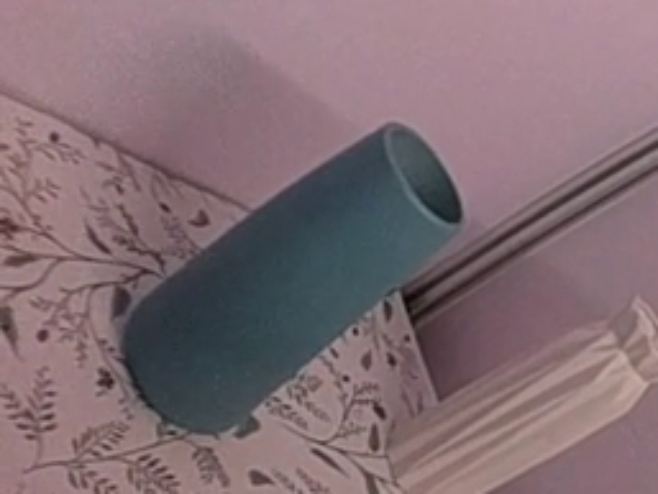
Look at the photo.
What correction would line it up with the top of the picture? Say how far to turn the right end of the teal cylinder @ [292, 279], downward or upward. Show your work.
Ends: right [443, 165]; left [148, 403]
Result: turn it 39 degrees down
